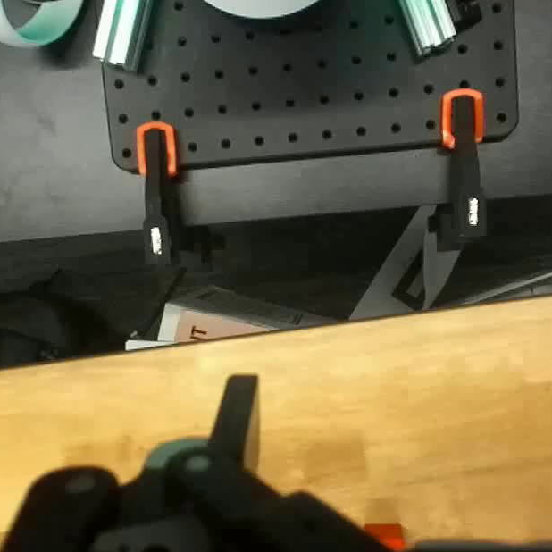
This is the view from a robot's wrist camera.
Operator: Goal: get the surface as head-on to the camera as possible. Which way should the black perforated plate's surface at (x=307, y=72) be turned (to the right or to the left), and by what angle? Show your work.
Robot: Normal (right, down, forward): (-0.08, 0.05, -1.00)
Result: Turn it 2° right
